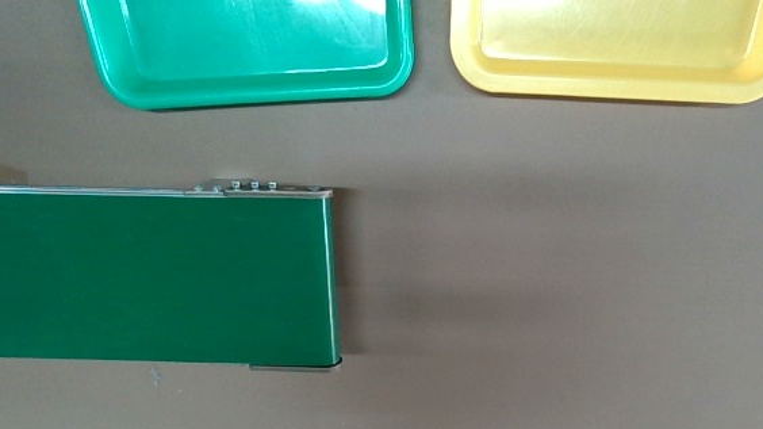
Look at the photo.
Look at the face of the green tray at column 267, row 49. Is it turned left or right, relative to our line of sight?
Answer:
Left
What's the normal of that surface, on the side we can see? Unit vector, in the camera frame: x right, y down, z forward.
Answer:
[-0.14, 0.21, -0.97]
